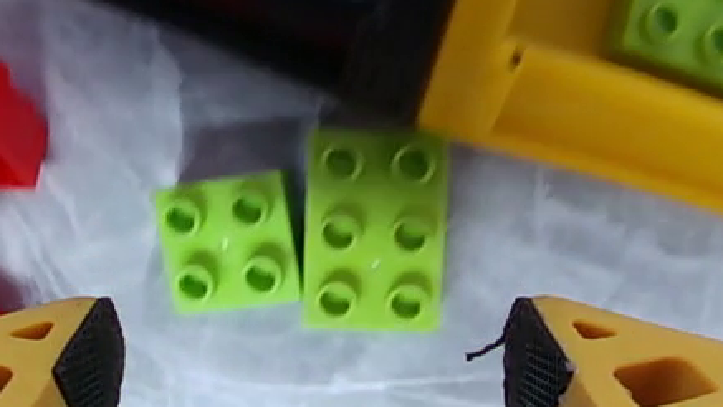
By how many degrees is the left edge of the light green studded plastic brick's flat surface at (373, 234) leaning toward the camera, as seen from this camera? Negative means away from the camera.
-3
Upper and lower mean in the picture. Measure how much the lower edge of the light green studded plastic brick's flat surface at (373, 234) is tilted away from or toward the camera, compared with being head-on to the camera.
12° away
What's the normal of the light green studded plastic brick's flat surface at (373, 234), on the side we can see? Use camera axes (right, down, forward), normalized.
[-0.06, 0.16, -0.99]
